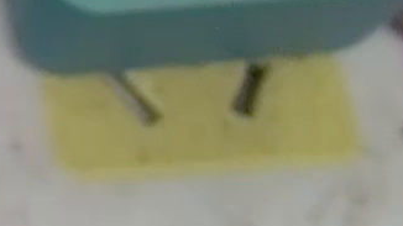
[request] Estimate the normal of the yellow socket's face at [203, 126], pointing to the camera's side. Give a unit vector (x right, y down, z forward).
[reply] [0.41, -0.46, -0.79]
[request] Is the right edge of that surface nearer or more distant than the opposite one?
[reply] More distant
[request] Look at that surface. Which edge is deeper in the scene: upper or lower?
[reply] Upper
